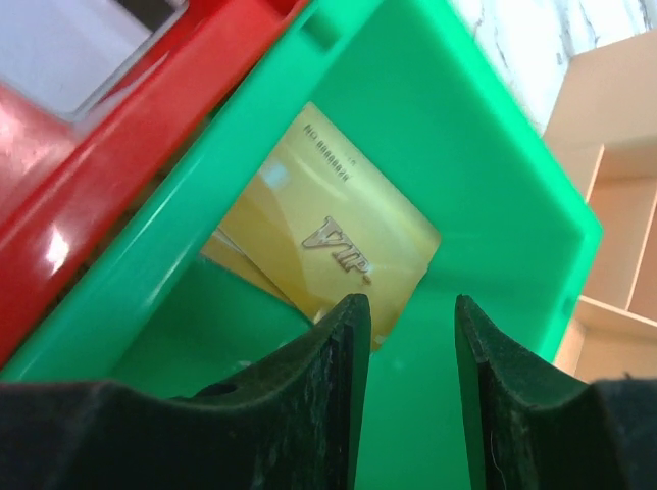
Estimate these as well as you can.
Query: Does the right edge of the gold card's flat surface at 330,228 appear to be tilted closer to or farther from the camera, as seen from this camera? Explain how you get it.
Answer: Normal (right, down, forward): (0.46, 0.06, -0.88)
Result: farther from the camera
